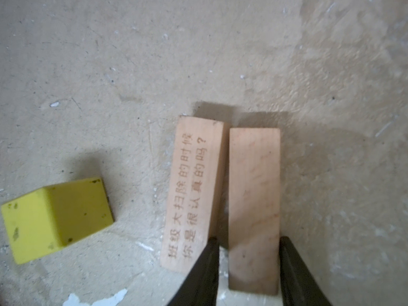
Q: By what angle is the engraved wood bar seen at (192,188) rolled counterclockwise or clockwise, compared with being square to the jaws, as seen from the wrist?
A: clockwise by 12°
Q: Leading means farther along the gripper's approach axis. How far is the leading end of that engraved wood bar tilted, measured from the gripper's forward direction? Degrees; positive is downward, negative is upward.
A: -66
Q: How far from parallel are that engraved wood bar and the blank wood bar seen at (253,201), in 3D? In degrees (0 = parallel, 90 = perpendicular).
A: 12°
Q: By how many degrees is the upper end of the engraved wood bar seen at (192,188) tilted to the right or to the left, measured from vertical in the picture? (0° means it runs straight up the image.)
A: to the right by 9°
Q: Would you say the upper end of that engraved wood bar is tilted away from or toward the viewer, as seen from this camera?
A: toward the viewer
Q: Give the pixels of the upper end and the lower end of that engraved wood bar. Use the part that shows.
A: (203,118) and (179,273)
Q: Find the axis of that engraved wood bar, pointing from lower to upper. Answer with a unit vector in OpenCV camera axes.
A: [0.16, -0.98, -0.12]
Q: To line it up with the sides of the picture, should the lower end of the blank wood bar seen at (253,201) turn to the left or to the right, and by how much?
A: turn it to the left by 1°
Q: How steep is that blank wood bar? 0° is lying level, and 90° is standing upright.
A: 0°
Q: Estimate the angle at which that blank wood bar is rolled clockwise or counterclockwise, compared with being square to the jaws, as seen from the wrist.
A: counterclockwise by 1°
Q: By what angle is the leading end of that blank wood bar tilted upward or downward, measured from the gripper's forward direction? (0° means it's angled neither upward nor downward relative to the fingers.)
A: upward by 64°
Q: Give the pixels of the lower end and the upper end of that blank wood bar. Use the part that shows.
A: (255,295) and (251,127)
